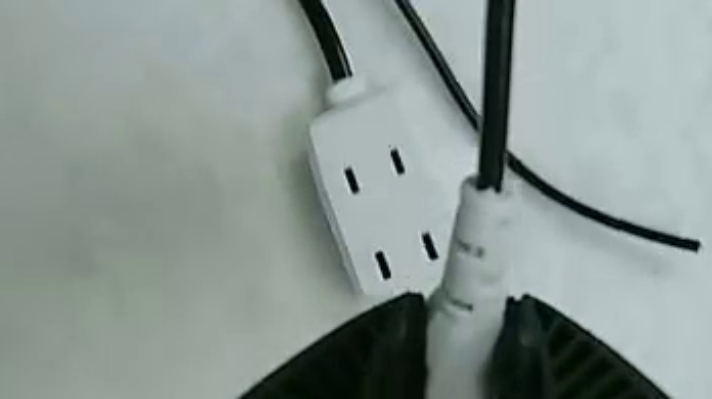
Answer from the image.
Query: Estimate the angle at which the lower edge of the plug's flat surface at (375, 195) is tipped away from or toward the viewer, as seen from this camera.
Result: 10 deg toward
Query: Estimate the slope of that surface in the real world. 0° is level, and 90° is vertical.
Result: 4 deg
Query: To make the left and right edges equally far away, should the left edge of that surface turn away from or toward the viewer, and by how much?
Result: turn it 5 deg toward the viewer
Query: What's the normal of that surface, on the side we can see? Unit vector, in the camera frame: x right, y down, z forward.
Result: (-0.10, -0.16, -0.98)
